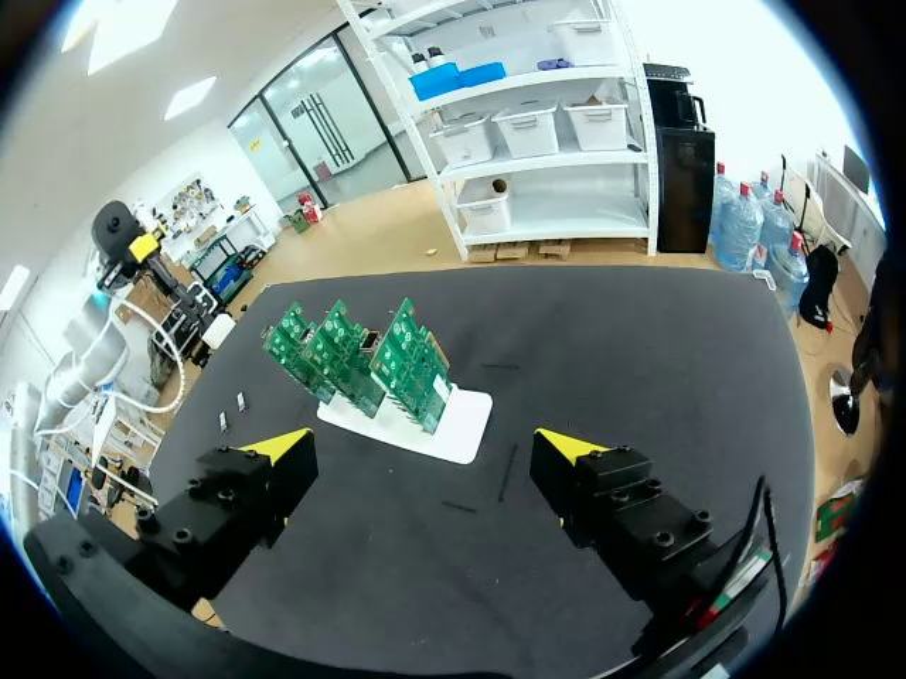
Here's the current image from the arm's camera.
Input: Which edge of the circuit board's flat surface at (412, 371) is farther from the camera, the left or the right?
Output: right
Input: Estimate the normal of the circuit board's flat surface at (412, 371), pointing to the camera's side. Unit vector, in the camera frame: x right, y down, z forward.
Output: (0.90, 0.06, -0.43)
